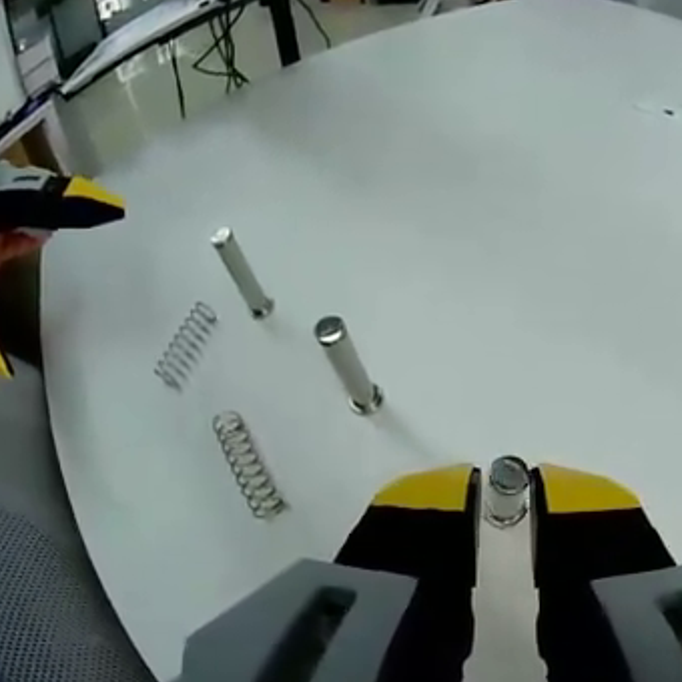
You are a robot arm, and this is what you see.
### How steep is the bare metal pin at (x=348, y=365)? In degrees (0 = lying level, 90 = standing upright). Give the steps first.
Ends: lower (x=373, y=412); upper (x=324, y=317)
Axis, upper to lower (right, down, forward): x=0.27, y=0.56, z=0.78
Up: x=-0.27, y=-0.56, z=-0.78
Result: 90 degrees

